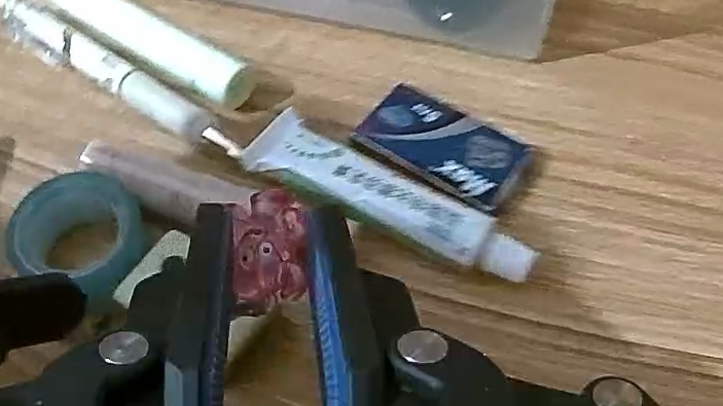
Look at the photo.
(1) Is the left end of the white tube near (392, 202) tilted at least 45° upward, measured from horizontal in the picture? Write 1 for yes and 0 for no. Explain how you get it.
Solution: Ends: left (252, 133); right (532, 268)
Result: 0
